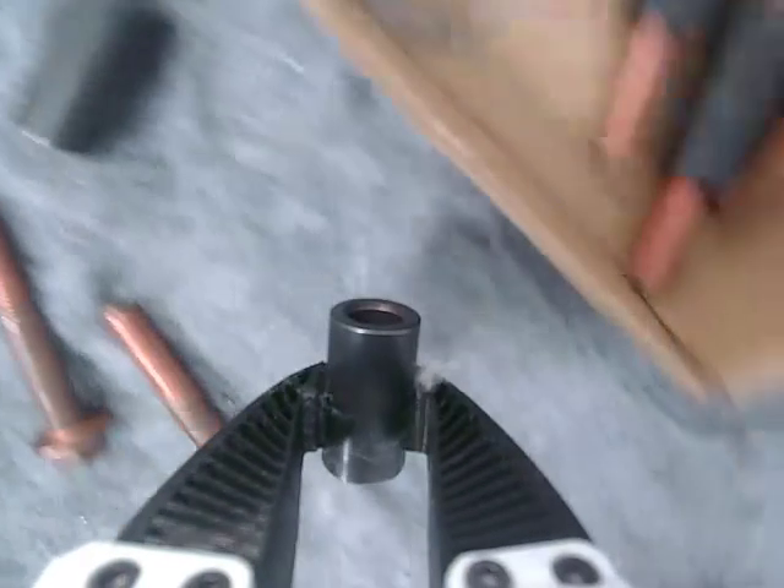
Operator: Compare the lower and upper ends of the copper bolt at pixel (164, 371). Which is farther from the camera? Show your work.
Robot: Ends: upper (115, 302); lower (212, 438)
Axis, lower to upper (right, down, forward): x=-0.41, y=-0.84, z=-0.36
Result: Lower
